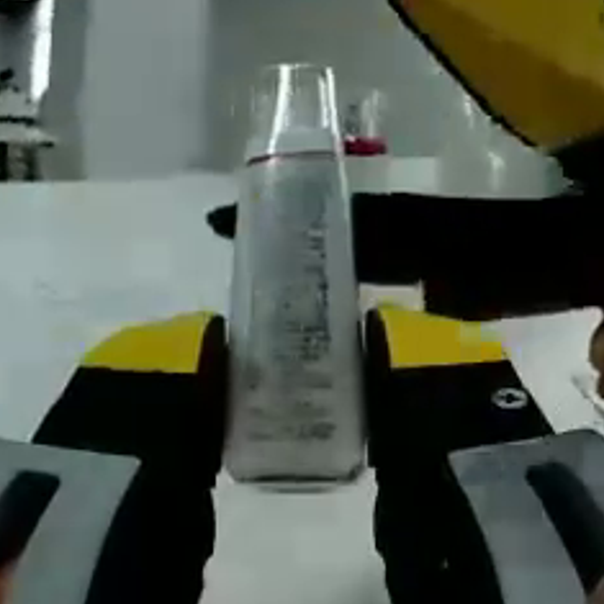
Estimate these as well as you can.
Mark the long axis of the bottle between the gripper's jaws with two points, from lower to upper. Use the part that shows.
(294, 487) and (294, 65)

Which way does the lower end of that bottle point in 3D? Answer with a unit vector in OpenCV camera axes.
[0.01, 0.89, -0.45]

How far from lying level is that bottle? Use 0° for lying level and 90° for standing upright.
43 degrees

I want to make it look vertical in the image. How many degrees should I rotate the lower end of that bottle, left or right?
0 degrees

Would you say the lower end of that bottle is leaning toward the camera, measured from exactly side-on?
yep

